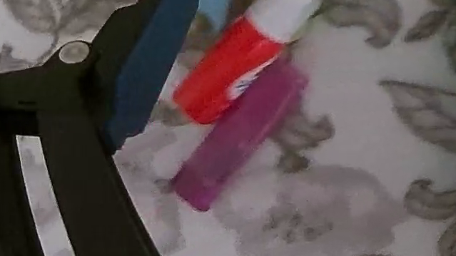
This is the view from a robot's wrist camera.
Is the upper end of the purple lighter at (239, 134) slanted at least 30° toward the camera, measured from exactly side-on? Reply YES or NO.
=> NO
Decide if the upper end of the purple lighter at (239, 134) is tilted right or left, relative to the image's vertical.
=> Right
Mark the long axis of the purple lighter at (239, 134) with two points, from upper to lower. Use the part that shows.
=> (293, 66) and (183, 200)
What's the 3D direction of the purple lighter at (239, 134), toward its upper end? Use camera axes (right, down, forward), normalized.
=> x=0.58, y=-0.75, z=-0.32
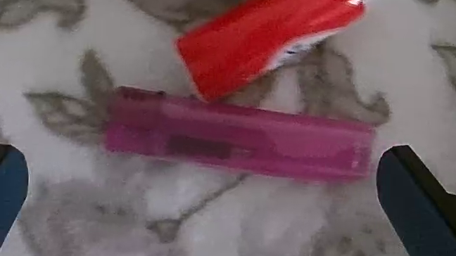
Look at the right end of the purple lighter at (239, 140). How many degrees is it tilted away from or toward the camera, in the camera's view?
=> Away by 7°
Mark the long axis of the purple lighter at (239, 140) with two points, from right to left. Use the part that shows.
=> (372, 158) and (106, 115)
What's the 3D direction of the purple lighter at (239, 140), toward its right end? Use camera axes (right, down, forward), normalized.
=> x=0.98, y=0.17, z=0.08
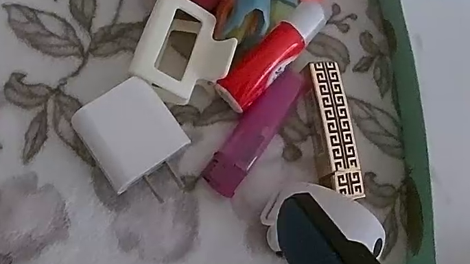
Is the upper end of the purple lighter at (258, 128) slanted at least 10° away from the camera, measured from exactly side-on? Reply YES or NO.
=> YES
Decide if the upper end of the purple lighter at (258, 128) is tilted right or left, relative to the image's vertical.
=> Right
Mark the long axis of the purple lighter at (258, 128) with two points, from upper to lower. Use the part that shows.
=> (301, 66) and (211, 187)
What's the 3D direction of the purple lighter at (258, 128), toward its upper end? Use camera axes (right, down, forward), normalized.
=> x=0.57, y=-0.72, z=0.39
